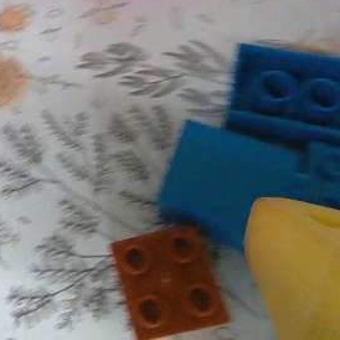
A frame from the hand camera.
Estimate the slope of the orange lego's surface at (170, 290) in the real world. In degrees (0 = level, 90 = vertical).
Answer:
3°
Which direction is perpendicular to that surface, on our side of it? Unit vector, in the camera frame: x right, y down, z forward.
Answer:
[-0.01, -0.32, -0.95]
